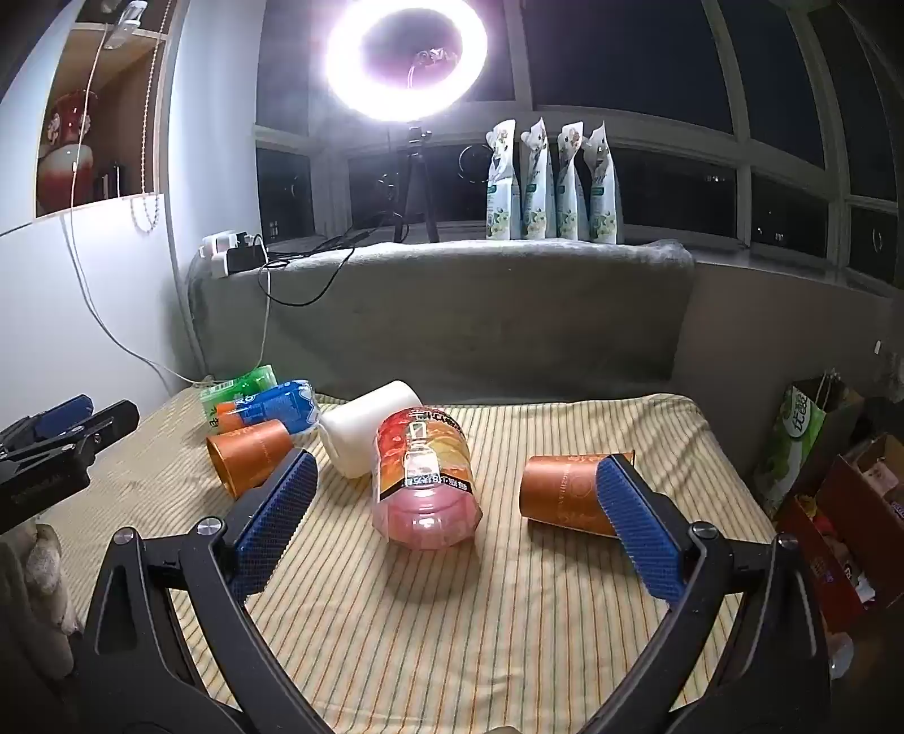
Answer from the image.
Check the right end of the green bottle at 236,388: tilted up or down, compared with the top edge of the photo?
Up
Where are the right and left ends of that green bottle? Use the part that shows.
274,374 and 199,402
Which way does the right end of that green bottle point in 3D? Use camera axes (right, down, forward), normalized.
[0.83, -0.33, 0.44]
